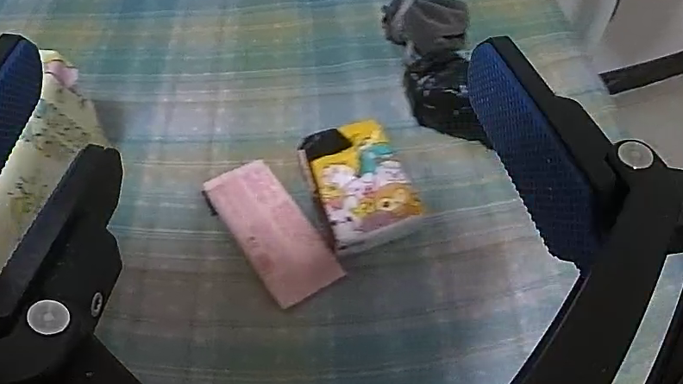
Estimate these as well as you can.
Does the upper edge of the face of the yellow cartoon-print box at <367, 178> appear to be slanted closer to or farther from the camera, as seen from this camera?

Farther

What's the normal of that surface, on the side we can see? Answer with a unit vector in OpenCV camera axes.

x=-0.10, y=-0.41, z=-0.91

